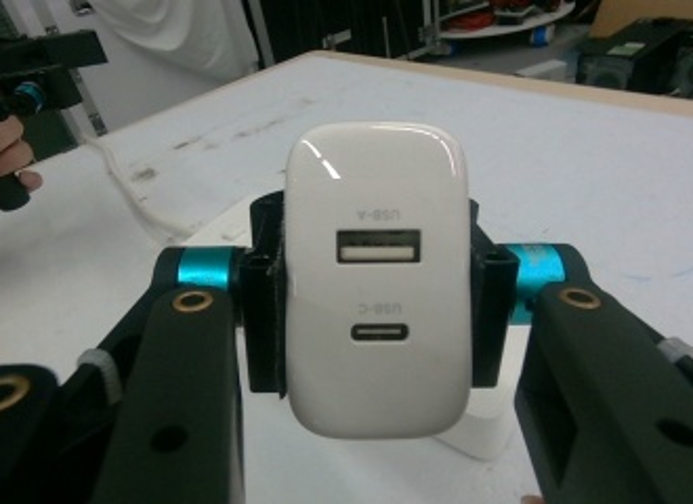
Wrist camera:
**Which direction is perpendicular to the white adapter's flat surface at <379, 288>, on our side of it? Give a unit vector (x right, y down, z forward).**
(-0.01, 0.00, -1.00)

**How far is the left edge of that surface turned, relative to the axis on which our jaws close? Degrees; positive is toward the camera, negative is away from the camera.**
-4

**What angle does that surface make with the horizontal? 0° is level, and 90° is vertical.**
52°

